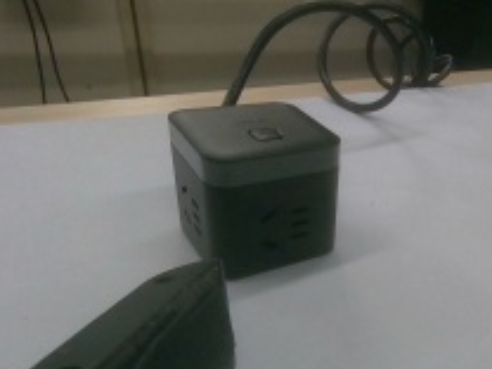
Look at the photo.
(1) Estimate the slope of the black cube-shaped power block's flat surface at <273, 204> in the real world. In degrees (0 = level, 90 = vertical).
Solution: 90°
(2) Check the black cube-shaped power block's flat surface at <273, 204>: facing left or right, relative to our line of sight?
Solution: right
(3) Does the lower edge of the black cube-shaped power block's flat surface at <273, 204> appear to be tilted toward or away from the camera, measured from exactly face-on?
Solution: away from the camera
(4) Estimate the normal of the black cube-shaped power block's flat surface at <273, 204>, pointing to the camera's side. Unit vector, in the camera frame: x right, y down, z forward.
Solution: [0.34, 0.42, -0.84]
